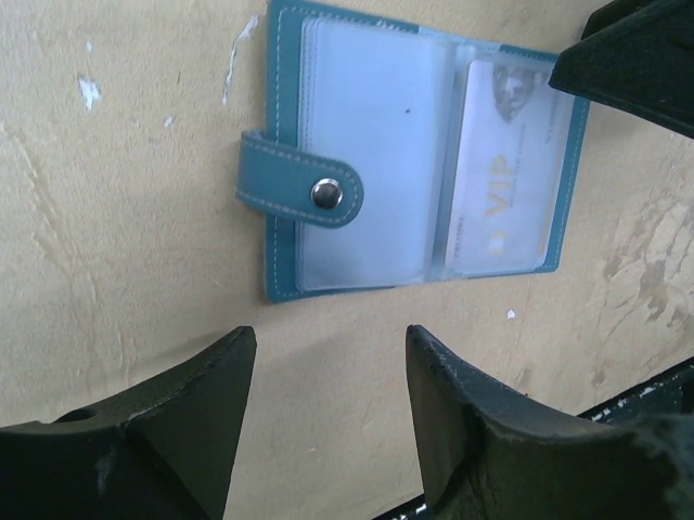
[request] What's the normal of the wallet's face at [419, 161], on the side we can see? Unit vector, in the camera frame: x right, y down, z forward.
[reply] x=0.41, y=0.27, z=-0.87
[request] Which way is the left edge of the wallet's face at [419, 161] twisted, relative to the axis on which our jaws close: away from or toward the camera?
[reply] toward
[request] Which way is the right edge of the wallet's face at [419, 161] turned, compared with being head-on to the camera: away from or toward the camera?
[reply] away
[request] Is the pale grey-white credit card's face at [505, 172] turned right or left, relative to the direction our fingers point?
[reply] right
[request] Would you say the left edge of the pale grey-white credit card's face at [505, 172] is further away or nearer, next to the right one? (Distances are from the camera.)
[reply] nearer
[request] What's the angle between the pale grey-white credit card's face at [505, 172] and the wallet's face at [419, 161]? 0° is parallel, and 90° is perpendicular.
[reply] 1°
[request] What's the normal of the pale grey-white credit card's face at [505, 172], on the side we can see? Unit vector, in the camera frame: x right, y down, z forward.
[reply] x=0.38, y=0.27, z=-0.88
